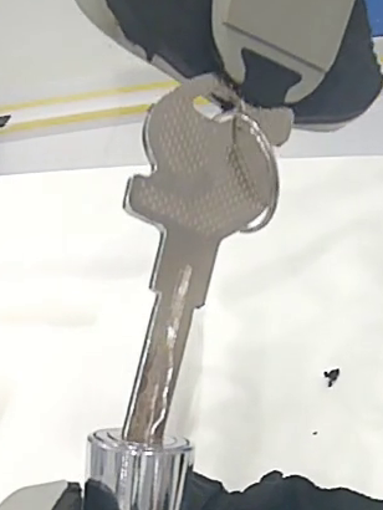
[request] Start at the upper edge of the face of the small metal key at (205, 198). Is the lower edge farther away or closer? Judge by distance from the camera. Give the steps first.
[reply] Normal (right, down, forward): [0.12, -0.19, -0.97]
Result: closer
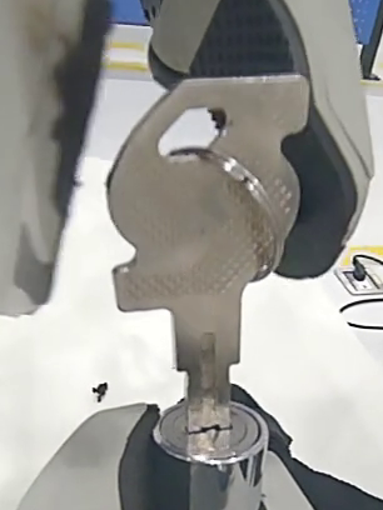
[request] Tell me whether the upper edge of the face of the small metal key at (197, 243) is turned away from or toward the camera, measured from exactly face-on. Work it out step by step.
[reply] Normal (right, down, forward): [0.05, 0.45, -0.89]
Result: toward
